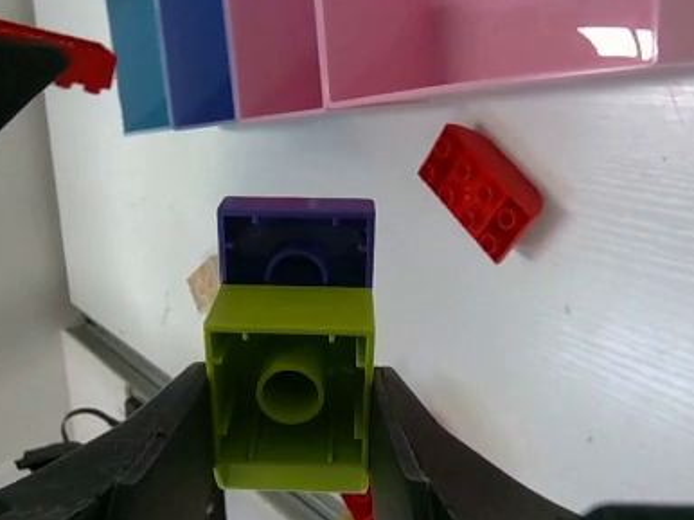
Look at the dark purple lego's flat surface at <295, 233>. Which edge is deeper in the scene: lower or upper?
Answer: Lower
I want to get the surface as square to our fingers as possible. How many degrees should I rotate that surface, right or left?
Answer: Turn it right by 4°
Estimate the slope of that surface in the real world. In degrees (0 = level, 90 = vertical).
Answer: 47°
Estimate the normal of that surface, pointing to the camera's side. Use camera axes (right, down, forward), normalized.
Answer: (-0.04, 0.39, -0.92)
